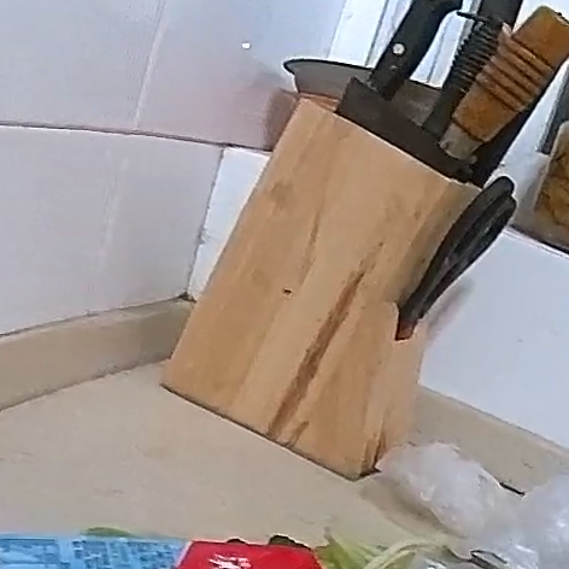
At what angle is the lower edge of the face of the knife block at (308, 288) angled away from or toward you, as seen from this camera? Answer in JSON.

{"direction": "away", "degrees": 1}

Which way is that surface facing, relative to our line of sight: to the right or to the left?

Left.

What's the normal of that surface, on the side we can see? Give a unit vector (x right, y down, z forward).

[-0.51, 0.02, -0.86]

